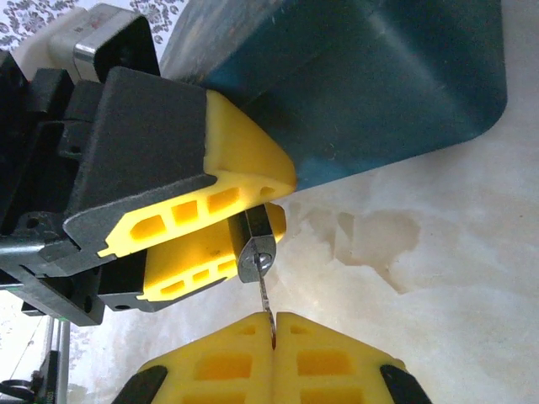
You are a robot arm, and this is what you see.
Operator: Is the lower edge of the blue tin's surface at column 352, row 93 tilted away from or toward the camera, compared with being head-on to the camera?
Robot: Away.
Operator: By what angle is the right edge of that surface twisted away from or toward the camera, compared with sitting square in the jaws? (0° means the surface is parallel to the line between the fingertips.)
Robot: 11° toward.
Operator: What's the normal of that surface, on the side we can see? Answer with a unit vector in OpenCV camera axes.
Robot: x=-0.19, y=0.92, z=-0.34
